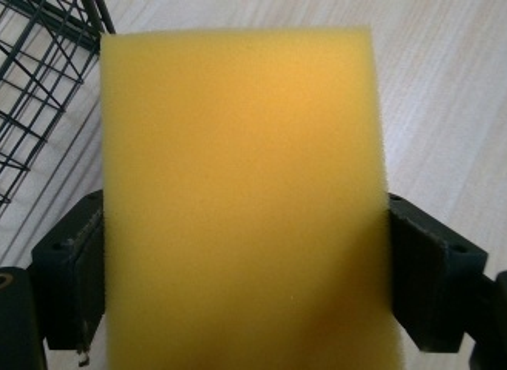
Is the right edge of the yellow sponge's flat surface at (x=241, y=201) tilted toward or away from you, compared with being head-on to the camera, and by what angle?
6 deg away from me
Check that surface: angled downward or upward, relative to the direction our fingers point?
Upward
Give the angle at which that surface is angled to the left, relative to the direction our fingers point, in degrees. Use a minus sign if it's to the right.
-1
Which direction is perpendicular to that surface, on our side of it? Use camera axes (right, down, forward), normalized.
(0.14, -0.02, -0.99)
